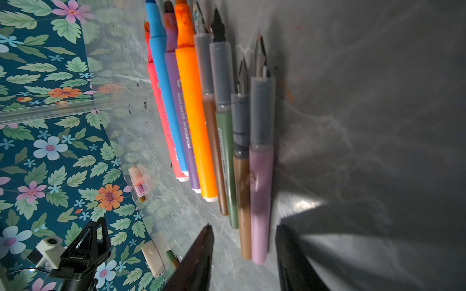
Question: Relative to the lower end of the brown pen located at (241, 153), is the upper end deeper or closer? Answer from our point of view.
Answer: closer

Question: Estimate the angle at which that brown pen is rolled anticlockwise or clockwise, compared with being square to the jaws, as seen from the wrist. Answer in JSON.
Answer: {"direction": "anticlockwise", "degrees": 1}

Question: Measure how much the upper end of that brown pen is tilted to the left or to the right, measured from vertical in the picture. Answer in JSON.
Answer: {"direction": "left", "degrees": 1}

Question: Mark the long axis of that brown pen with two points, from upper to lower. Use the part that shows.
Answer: (239, 55) and (245, 260)

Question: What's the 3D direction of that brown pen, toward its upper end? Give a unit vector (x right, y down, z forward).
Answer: [-0.04, -0.92, -0.39]

